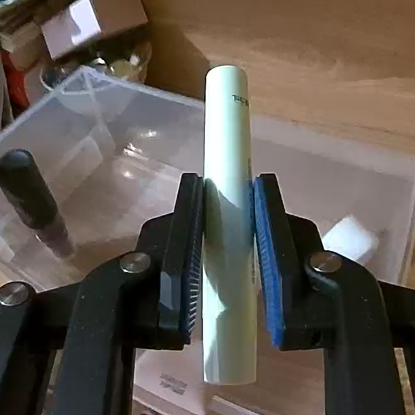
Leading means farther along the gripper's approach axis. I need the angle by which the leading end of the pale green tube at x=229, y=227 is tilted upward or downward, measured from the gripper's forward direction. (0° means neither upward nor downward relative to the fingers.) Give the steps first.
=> Ends: upper x=228, y=65; lower x=229, y=385
Axis, lower to upper (right, down, forward): (0.02, -0.96, 0.27)
Fingers: (0.03, -0.53, 0.85)
Result: 43 deg up
